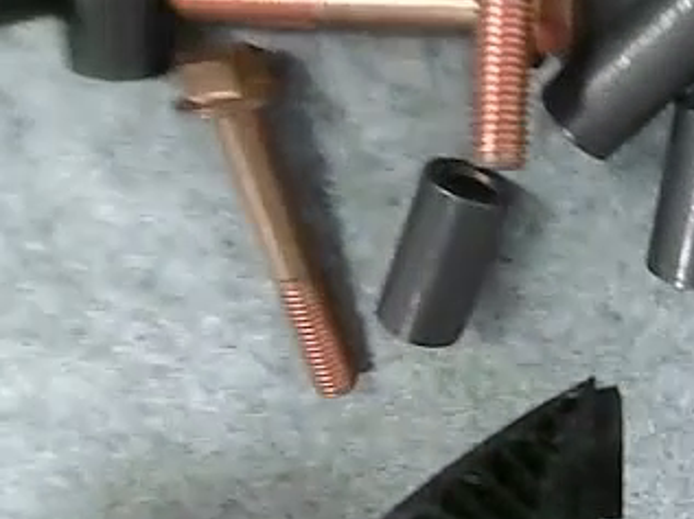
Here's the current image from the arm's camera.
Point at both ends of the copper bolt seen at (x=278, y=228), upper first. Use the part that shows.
(x=212, y=51) and (x=340, y=395)
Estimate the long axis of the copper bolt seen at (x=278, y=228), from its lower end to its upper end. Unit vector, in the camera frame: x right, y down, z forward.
(-0.28, -0.89, -0.37)
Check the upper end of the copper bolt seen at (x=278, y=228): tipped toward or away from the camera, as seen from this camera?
toward the camera
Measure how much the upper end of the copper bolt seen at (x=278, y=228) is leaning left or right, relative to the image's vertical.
20° left
